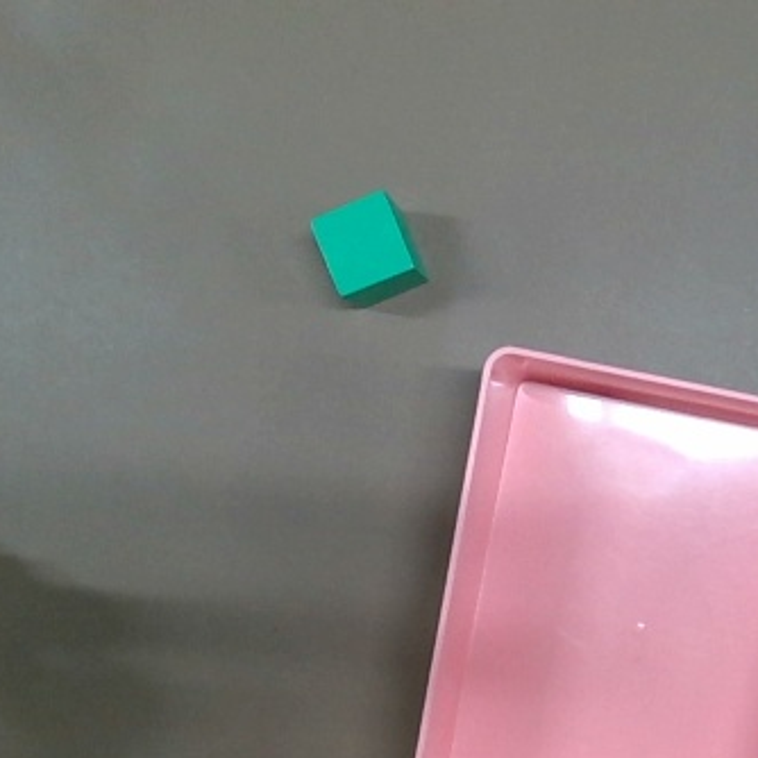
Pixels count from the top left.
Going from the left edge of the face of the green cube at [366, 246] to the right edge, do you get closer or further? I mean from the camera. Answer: closer
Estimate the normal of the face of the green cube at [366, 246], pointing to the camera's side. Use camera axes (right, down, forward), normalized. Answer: (-0.29, -0.02, -0.96)
